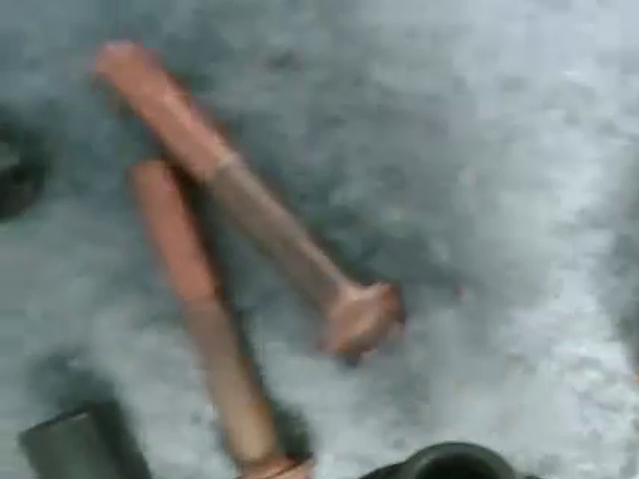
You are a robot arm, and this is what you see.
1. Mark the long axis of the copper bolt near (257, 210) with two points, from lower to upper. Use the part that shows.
(381, 346) and (107, 43)
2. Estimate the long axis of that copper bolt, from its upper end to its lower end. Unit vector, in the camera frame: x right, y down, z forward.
[0.65, 0.74, -0.20]
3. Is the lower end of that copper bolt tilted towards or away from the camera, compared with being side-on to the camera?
towards
